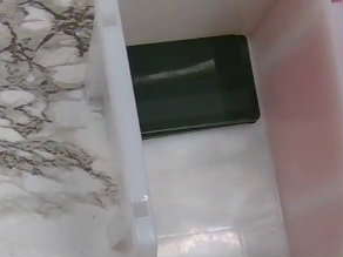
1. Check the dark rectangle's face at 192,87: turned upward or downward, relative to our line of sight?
Upward
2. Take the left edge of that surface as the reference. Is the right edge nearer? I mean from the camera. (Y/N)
N
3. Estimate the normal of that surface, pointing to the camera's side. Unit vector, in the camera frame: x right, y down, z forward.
(0.24, -0.32, -0.92)
